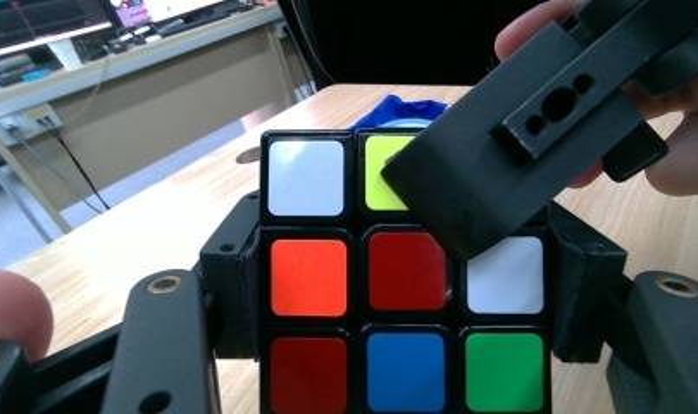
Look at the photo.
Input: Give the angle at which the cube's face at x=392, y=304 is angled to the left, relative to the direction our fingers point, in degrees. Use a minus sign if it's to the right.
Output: 4
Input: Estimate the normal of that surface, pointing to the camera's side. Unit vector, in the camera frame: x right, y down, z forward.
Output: x=-0.07, y=-0.02, z=-1.00
